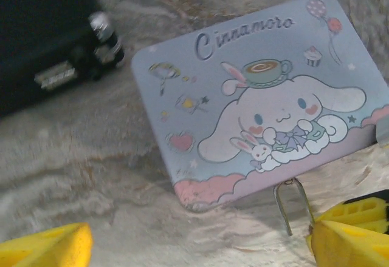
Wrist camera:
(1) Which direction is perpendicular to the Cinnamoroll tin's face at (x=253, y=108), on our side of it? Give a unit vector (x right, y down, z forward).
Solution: [-0.02, -0.27, -0.96]
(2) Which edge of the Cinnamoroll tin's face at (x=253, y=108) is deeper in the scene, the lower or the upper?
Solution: The upper edge.
